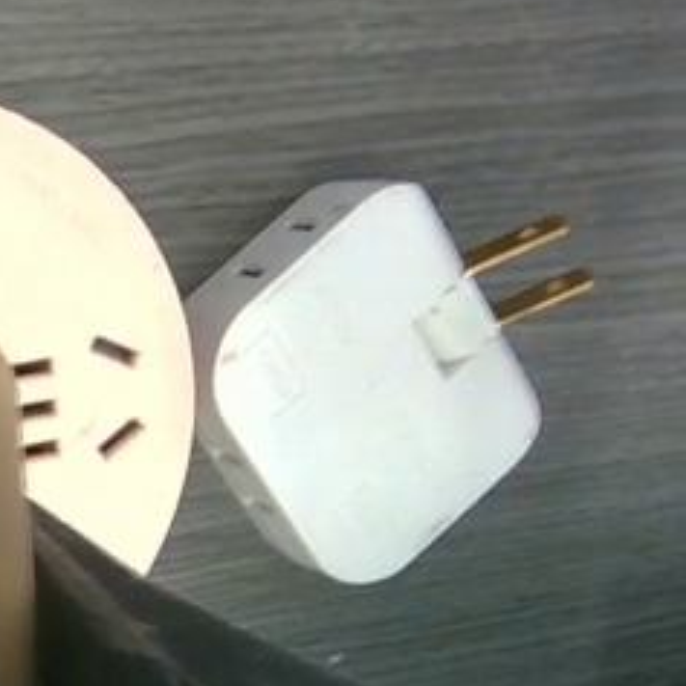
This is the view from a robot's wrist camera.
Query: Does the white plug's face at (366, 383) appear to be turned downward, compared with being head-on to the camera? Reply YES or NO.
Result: YES
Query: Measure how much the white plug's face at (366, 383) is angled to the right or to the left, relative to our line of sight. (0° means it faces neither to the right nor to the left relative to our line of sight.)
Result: Right by 42°.
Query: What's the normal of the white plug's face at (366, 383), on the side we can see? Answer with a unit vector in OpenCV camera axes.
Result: x=0.65, y=0.15, z=-0.74
